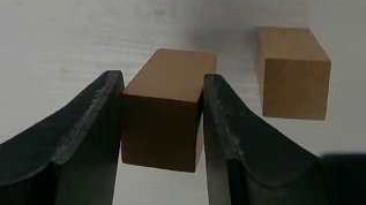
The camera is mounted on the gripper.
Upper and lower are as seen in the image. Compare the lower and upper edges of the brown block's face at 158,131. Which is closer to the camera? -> The upper edge.
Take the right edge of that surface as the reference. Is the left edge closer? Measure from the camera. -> No.
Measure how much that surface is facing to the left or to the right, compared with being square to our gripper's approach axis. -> 11° to the left.
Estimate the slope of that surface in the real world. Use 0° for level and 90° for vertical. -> 4°.
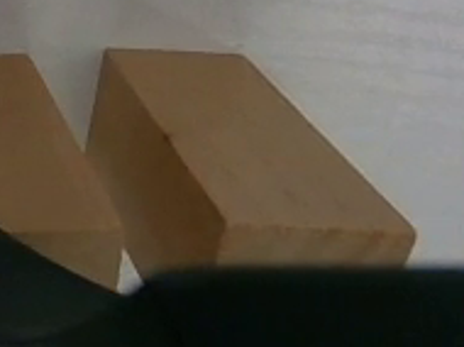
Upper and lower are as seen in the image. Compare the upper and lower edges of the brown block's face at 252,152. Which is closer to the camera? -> The lower edge.
